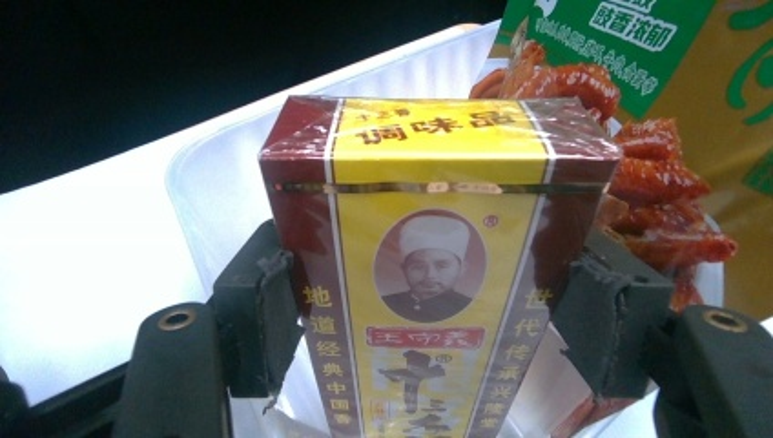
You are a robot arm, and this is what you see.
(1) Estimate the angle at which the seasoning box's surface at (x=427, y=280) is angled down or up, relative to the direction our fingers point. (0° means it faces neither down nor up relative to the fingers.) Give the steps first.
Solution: Normal (right, down, forward): [-0.02, 0.61, -0.79]
Fingers: [-0.01, -0.30, 0.96]
Result: 21° down
